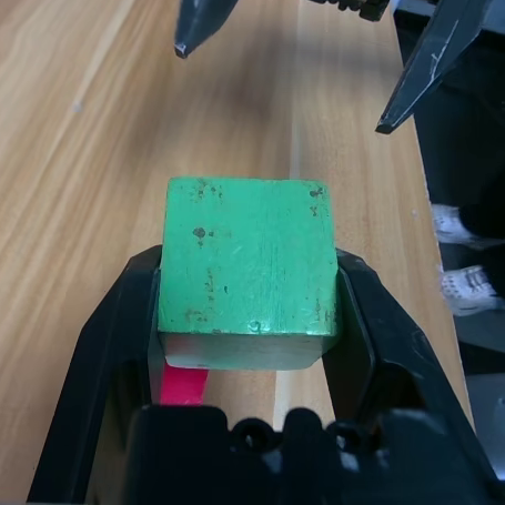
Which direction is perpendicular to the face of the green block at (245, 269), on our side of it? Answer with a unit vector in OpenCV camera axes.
[0.13, -0.46, -0.88]
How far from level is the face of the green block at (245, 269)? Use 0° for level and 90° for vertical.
8°.
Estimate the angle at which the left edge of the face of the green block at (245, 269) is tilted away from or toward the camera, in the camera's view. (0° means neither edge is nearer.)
7° toward the camera.
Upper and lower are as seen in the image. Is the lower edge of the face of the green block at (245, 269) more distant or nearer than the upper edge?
Nearer.
